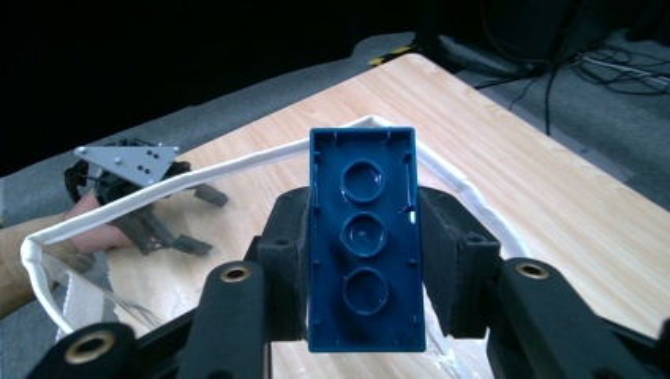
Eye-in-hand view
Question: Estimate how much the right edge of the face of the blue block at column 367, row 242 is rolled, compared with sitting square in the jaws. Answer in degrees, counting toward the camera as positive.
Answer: 1

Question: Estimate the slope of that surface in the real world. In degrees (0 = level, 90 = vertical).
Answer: 25°

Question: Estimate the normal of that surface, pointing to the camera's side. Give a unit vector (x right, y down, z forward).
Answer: x=-0.02, y=-0.23, z=-0.97

